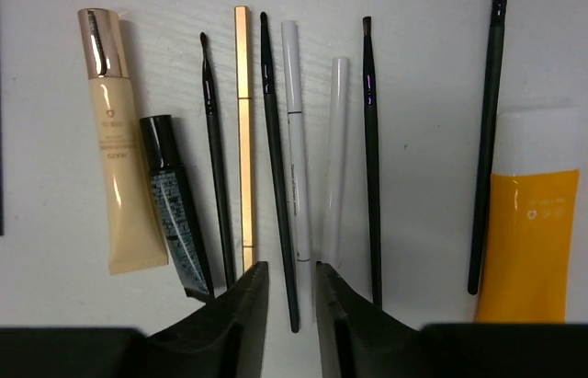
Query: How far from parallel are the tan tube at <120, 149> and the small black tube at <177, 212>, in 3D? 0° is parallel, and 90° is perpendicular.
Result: 9 degrees
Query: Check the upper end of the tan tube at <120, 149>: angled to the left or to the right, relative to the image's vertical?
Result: left
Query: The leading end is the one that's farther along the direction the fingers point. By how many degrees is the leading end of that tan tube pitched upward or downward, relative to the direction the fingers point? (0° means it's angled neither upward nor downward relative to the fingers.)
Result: 56 degrees up
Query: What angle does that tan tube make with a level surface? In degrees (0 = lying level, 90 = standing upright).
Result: 2 degrees
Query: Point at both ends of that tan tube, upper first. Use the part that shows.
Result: <95, 8> and <141, 269>
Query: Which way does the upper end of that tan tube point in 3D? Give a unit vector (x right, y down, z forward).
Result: x=-0.06, y=-0.98, z=-0.18
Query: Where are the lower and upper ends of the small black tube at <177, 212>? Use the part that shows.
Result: <203, 303> and <151, 116>
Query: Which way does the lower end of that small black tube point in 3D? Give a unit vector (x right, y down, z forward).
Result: x=0.21, y=0.97, z=0.12
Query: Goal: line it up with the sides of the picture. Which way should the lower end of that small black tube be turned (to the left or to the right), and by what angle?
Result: turn it 16 degrees left
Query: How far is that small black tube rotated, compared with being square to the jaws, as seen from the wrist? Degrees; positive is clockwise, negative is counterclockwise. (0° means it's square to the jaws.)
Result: -14
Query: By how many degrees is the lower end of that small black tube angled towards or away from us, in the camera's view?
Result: 7 degrees away
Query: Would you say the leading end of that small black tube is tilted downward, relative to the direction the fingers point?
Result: no
